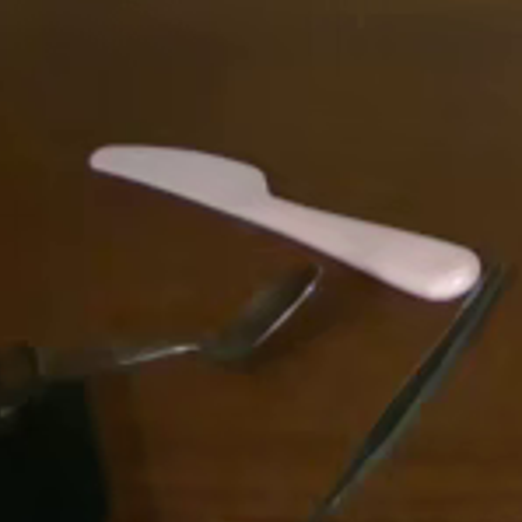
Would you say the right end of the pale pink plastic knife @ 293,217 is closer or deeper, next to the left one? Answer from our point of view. closer
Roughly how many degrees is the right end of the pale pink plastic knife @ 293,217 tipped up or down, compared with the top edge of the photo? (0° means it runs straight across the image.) down by 22°
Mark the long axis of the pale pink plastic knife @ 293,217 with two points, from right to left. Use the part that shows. 473,290 and 101,138
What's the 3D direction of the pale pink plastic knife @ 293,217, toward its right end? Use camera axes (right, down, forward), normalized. [0.64, 0.31, -0.70]
